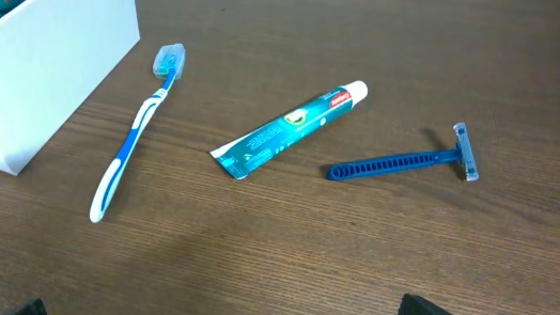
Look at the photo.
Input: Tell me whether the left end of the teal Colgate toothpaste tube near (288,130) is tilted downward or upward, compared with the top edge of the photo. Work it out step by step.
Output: Ends: left (219,170); right (365,85)
Result: down
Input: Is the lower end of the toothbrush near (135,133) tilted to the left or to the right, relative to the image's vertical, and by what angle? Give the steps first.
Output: Ends: lower (89,220); upper (182,45)
Result: 28 deg left
